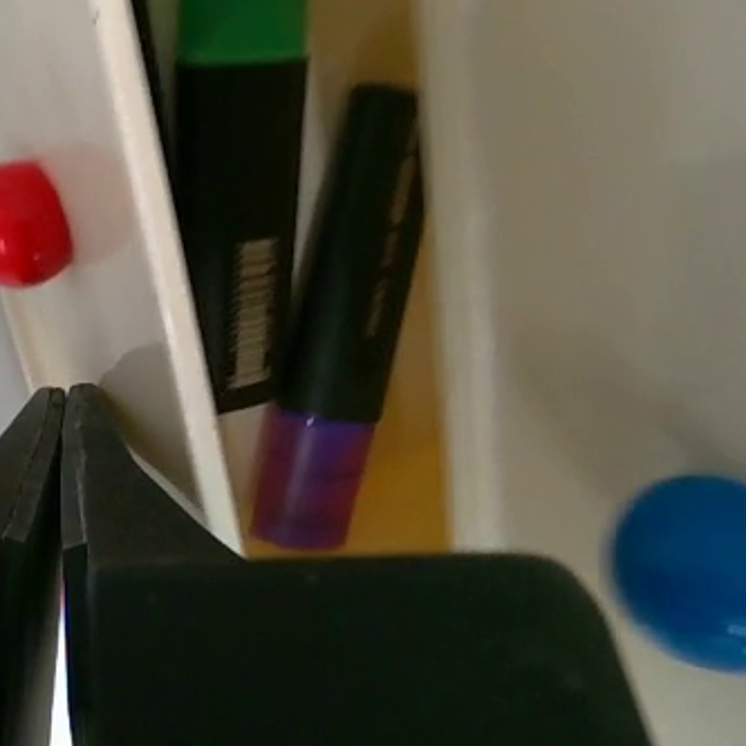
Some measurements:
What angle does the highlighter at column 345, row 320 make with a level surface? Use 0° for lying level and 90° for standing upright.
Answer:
0 deg
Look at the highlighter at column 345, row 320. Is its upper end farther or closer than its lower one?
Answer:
closer
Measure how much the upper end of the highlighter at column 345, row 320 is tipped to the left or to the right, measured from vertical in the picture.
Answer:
to the right by 12 deg
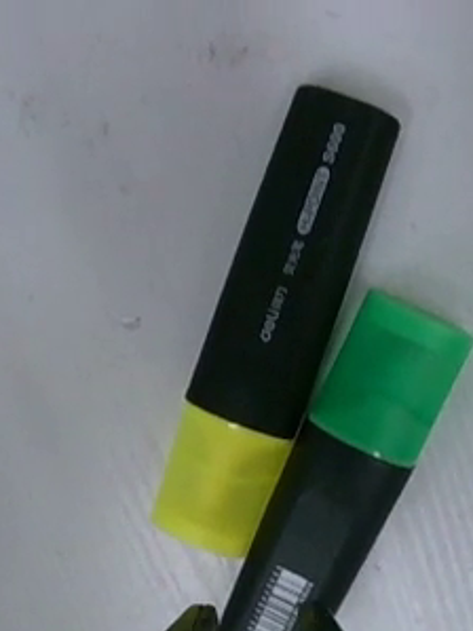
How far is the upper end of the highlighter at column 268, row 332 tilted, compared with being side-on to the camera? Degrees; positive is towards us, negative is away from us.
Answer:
5
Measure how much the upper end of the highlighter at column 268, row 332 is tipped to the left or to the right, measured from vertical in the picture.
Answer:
to the right by 19 deg
